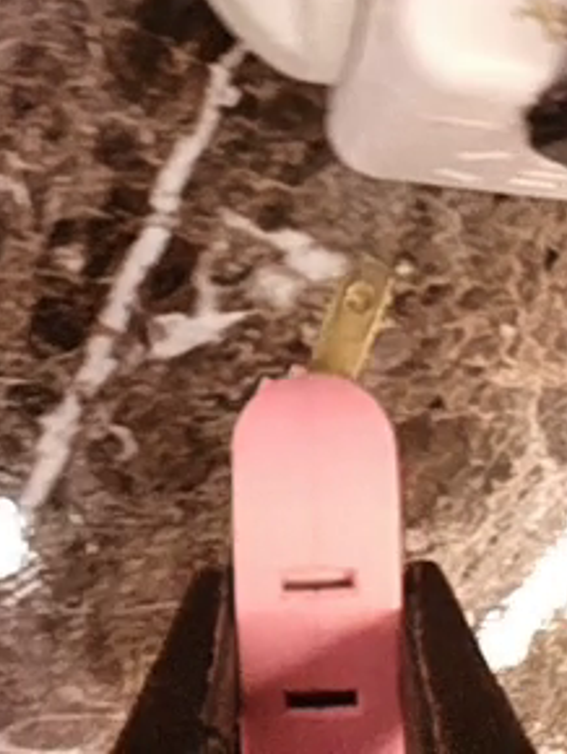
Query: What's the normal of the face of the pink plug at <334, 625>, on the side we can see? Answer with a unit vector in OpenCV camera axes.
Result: [0.01, -0.06, -1.00]
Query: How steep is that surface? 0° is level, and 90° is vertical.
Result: 6°.
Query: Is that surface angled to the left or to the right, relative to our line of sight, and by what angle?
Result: To the right by 4°.
